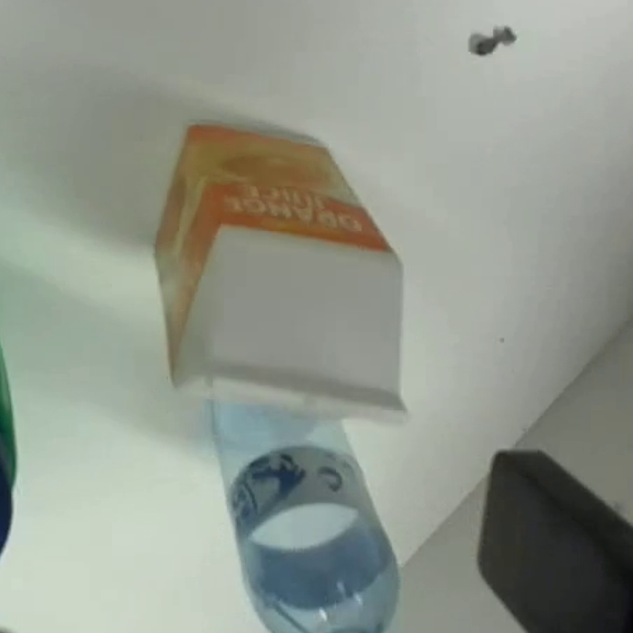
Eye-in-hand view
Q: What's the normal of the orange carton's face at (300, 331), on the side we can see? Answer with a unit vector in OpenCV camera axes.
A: (0.32, -0.40, -0.86)
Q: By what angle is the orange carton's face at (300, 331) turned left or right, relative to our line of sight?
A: Right by 19°.
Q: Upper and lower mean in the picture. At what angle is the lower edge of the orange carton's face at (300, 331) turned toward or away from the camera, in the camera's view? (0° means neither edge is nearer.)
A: Toward by 24°.
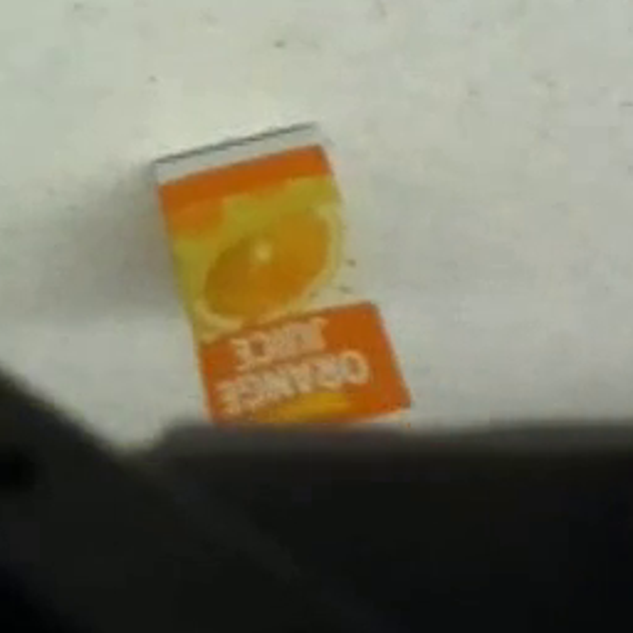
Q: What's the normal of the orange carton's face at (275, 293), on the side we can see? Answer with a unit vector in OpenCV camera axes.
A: (-0.13, -0.55, -0.83)
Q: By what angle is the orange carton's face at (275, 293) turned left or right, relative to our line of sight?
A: Left by 10°.
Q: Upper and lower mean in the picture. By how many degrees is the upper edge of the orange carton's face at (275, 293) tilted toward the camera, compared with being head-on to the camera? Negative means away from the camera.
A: -34
